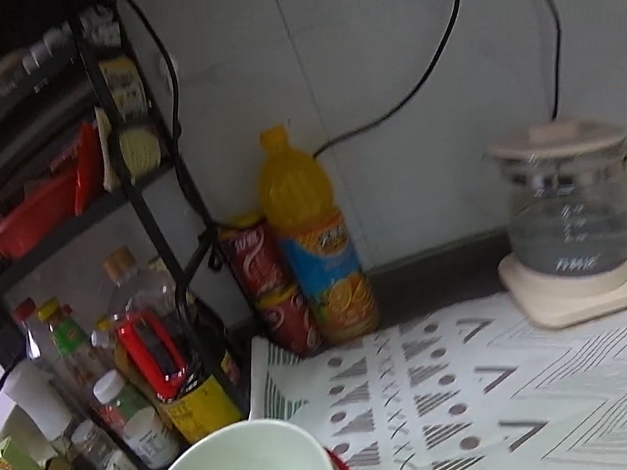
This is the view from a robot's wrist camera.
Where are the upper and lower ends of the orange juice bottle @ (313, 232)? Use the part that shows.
(271, 128) and (357, 337)

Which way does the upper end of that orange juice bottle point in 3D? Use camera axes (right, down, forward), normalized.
(-0.38, -0.90, -0.22)

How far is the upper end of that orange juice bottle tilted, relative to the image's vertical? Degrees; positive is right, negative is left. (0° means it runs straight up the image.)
-22

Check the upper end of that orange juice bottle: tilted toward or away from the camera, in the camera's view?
toward

